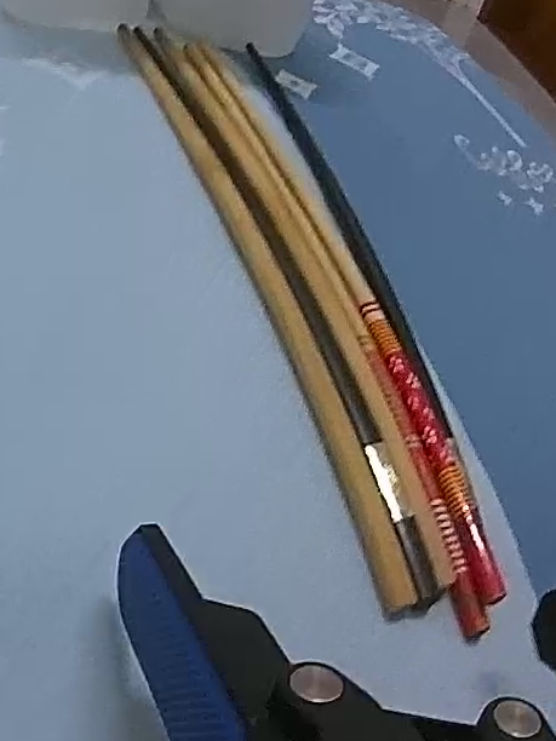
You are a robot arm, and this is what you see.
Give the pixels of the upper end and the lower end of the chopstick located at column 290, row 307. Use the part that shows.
column 129, row 22 and column 407, row 610
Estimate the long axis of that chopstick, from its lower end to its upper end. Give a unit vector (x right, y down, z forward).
[-0.35, -0.80, 0.50]
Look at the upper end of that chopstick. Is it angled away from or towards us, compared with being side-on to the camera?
Away from us.
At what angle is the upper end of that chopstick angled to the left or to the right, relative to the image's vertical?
25 degrees to the left.
